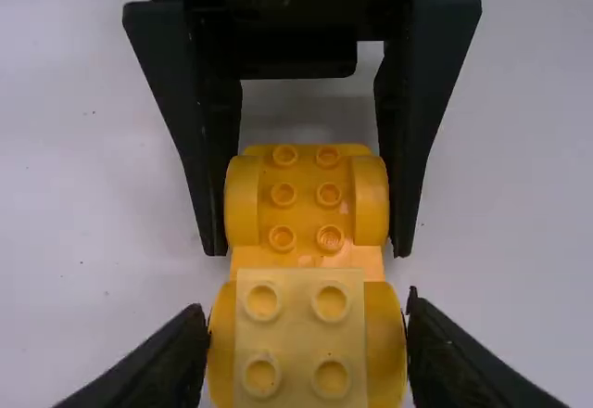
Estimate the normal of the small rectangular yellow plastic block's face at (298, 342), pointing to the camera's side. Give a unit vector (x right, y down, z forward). (-0.08, -0.27, -0.96)
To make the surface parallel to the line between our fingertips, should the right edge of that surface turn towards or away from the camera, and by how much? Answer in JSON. {"turn": "away", "degrees": 3}
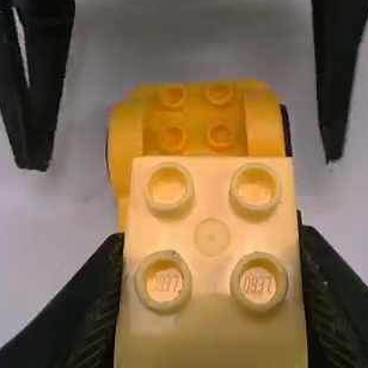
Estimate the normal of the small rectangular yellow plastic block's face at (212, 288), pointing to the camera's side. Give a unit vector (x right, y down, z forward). (-0.07, -0.25, -0.97)
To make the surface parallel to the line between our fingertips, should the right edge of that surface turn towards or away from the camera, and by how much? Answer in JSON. {"turn": "away", "degrees": 1}
